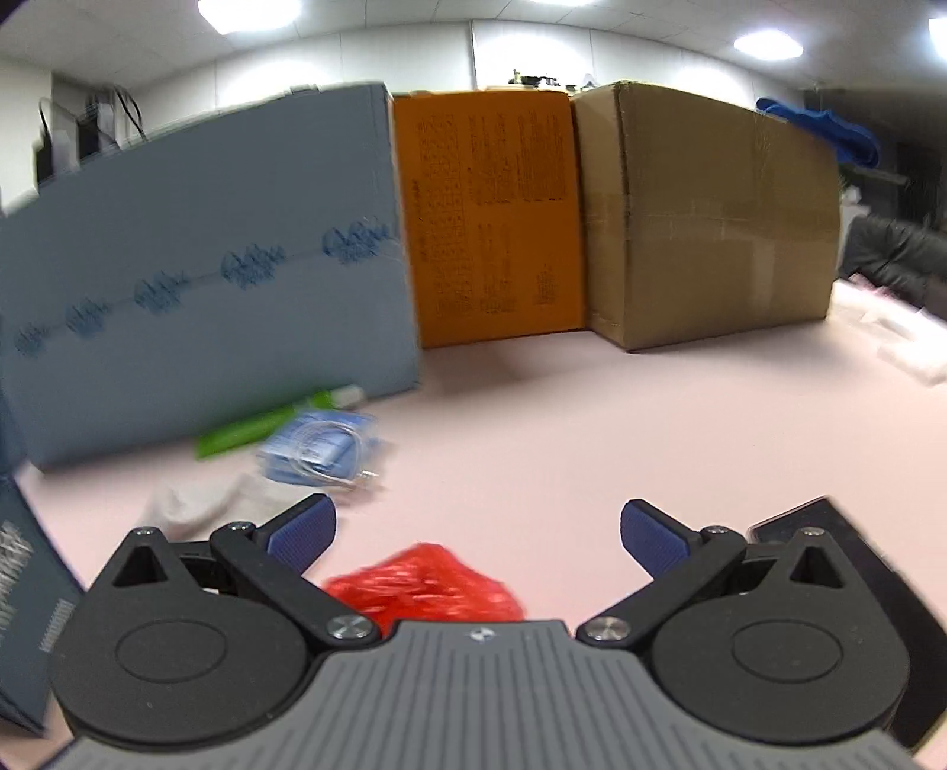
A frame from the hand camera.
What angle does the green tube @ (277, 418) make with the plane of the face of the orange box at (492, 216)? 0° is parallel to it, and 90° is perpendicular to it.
18 deg
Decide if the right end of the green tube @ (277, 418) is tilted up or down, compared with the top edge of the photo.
Up
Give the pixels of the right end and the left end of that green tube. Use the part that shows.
(361, 386) and (194, 452)
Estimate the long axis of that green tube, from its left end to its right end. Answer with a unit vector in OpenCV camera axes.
[0.88, -0.34, 0.33]
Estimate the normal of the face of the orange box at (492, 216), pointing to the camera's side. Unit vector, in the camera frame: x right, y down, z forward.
[0.14, 0.38, -0.91]
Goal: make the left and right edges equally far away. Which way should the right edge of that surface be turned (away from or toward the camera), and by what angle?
Turn it 11 deg toward the camera
